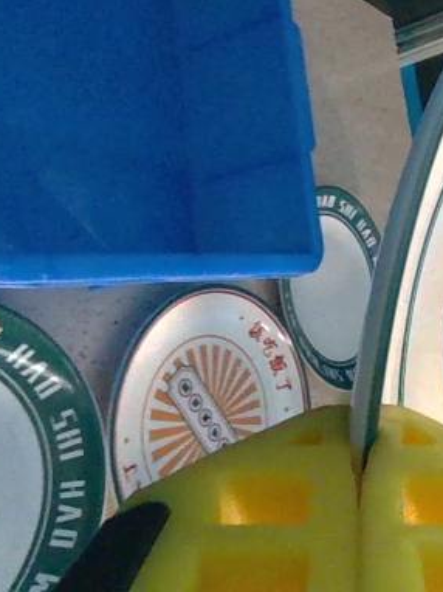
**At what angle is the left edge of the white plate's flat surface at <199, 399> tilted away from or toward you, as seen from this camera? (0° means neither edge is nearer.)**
44 degrees toward

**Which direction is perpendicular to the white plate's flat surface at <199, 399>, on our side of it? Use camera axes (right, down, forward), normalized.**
(0.72, -0.12, -0.68)

